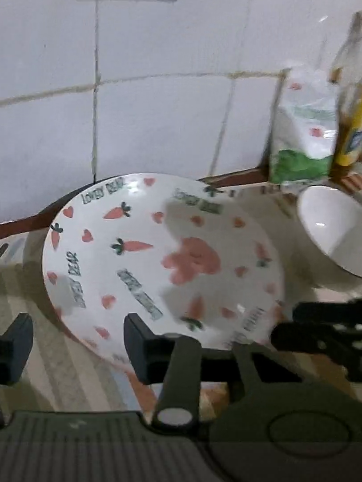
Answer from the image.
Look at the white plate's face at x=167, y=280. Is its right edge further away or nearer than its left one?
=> further away
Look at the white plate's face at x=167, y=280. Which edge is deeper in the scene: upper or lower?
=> upper
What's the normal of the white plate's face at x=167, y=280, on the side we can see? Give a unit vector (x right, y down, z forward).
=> [0.25, -0.62, -0.74]
